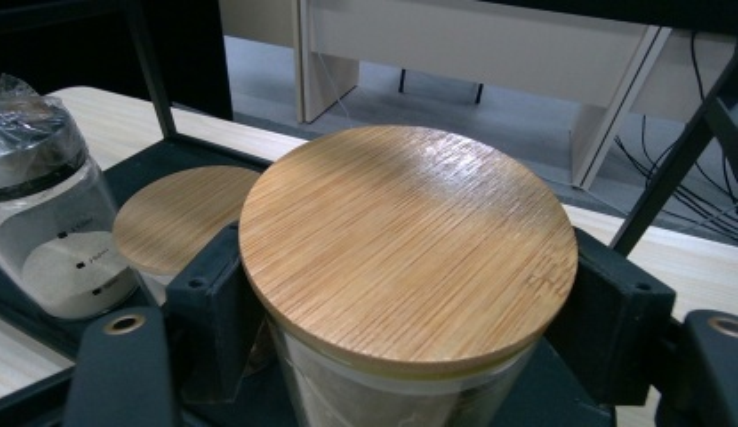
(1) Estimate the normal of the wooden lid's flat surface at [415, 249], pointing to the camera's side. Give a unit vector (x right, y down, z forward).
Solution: [0.04, -0.71, -0.70]
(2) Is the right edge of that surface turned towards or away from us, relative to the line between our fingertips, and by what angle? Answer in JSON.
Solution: {"direction": "away", "degrees": 1}
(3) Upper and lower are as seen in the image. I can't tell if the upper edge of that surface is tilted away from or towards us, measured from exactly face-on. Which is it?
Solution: away
